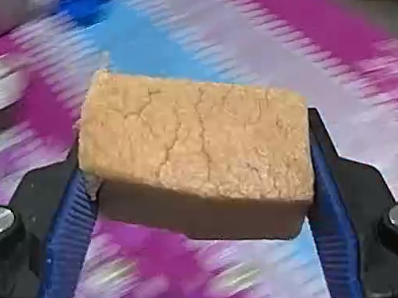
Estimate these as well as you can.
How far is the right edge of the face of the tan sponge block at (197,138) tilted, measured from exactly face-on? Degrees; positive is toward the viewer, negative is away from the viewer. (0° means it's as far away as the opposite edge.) -3
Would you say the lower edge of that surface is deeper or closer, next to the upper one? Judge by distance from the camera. closer
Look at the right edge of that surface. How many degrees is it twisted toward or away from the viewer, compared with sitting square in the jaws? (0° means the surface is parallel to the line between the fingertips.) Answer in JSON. {"direction": "away", "degrees": 3}
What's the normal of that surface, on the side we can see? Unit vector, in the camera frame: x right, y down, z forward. [0.06, -0.37, -0.93]
